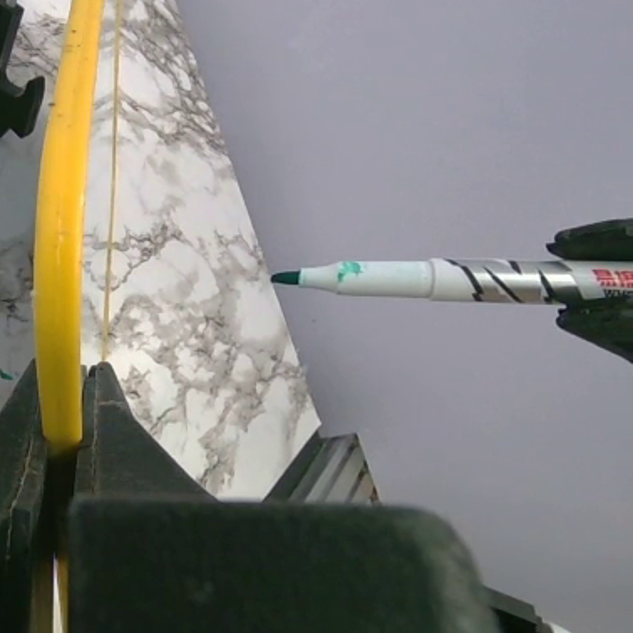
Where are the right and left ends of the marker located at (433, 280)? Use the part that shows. (632, 283) and (272, 277)
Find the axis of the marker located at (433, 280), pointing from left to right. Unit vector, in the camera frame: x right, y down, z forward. x=1.00, y=0.03, z=0.02
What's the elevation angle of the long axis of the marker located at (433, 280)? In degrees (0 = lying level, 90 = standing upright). 65 degrees
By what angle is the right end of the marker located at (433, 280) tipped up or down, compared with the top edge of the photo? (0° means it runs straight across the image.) 1 degree down
